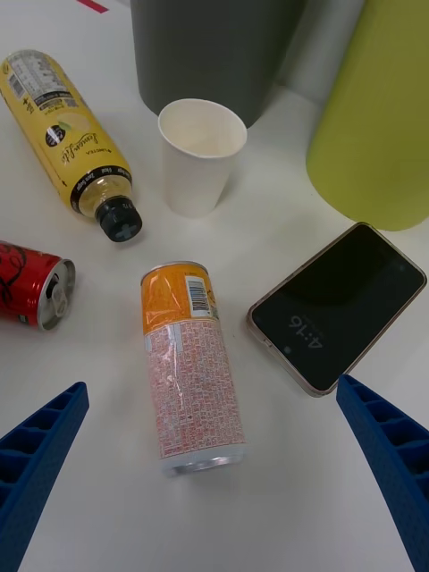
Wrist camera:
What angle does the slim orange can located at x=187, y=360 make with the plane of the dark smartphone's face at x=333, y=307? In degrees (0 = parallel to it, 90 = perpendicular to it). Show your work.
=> Ends: lower x=206, y=468; upper x=170, y=263
Axis, upper to lower (right, down, forward): x=0.20, y=0.86, z=-0.46
Other normal: x=0.19, y=-0.49, z=-0.85
Result: 1 degree
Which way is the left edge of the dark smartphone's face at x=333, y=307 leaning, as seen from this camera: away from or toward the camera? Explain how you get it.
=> Normal (right, down, forward): x=0.19, y=-0.49, z=-0.85
Result: toward the camera
